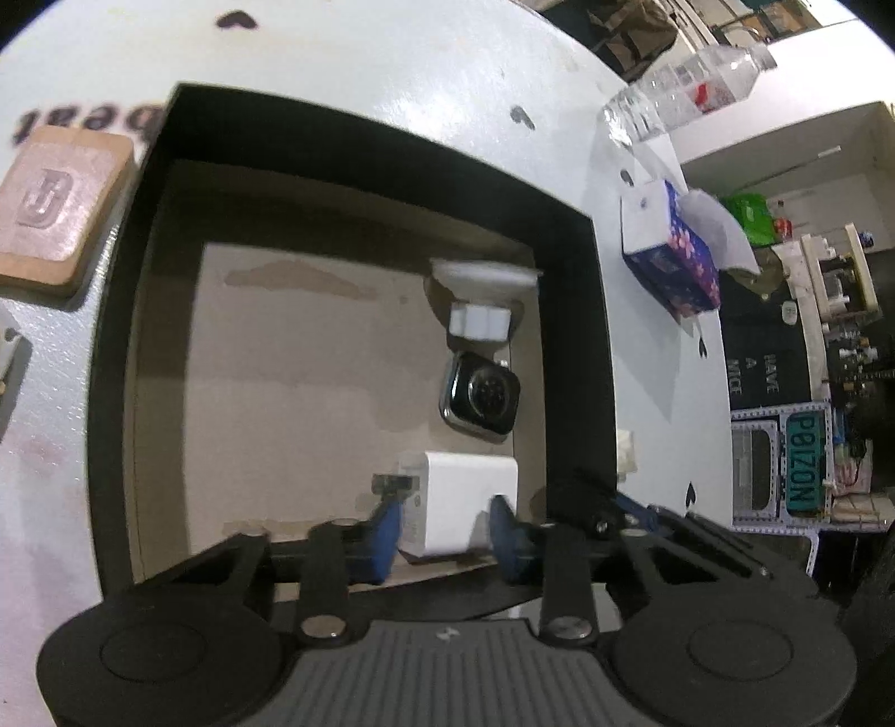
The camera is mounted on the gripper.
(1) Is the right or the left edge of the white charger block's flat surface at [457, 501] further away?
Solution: Right
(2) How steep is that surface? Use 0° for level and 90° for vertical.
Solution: 1 deg
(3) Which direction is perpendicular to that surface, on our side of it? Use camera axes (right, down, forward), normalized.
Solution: (0.55, -0.18, -0.82)
